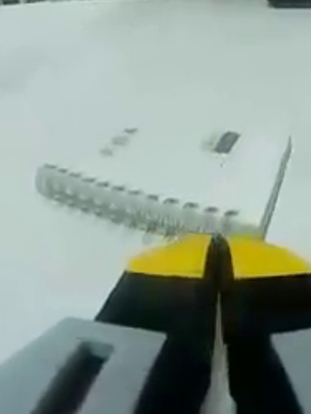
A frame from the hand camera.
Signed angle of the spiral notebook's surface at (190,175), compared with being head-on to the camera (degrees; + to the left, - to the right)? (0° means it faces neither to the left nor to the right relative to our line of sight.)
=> 7
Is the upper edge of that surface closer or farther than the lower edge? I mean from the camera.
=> farther
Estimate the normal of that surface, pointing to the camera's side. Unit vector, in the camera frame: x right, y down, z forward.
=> x=-0.13, y=-0.74, z=-0.66
